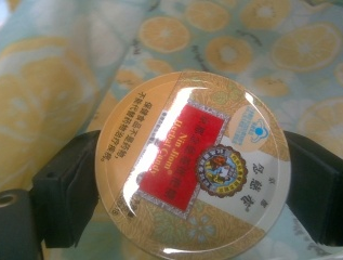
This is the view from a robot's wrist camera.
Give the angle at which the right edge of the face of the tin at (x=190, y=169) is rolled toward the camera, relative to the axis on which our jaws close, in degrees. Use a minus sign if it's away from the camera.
1
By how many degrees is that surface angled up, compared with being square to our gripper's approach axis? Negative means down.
34
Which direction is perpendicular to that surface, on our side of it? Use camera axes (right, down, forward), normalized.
x=0.01, y=-0.28, z=-0.96
